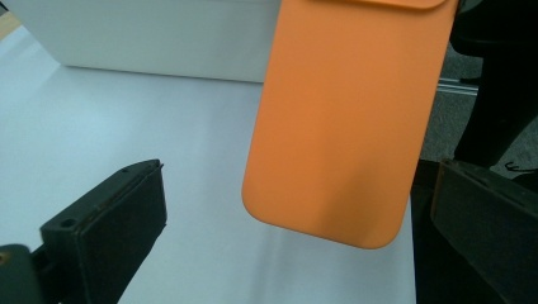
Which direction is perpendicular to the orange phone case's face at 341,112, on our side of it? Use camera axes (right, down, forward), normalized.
x=-0.17, y=0.06, z=-0.98
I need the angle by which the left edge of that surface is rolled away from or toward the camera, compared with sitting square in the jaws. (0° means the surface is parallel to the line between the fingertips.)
10 degrees away.
